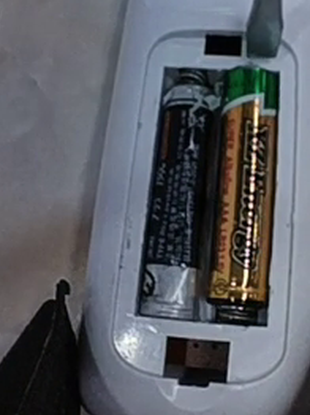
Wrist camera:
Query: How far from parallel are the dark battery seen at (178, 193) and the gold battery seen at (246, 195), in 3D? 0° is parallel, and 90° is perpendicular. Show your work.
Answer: Ends: upper (190, 69); lower (166, 318)
Axis, lower to upper (right, down, forward): (0.11, -0.98, 0.17)
Other ends: upper (254, 68); lower (236, 322)
Other axis, lower to upper: (0.12, -0.98, 0.17)
Result: 1 degree
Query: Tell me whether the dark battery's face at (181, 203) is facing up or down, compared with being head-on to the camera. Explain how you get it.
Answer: Normal (right, down, forward): (-0.17, -0.19, -0.97)
Result: up
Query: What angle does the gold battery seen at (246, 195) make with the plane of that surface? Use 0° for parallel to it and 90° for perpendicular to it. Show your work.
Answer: Ends: upper (254, 68); lower (236, 322)
Axis, lower to upper (right, down, forward): (0.12, -0.98, 0.17)
Other normal: (-0.17, -0.19, -0.97)
Result: 0 degrees
